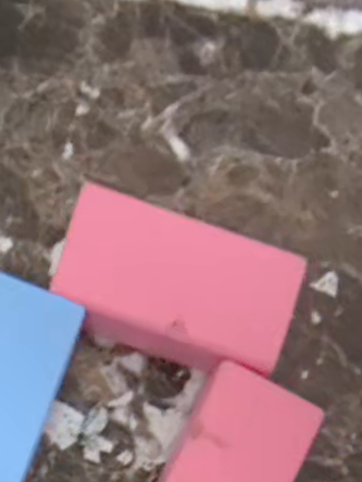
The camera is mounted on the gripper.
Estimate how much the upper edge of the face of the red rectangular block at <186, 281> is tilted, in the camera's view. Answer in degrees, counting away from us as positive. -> 25
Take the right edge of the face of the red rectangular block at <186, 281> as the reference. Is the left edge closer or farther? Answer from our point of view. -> closer
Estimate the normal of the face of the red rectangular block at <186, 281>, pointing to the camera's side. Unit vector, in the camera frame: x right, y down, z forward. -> (0.24, -0.45, -0.86)
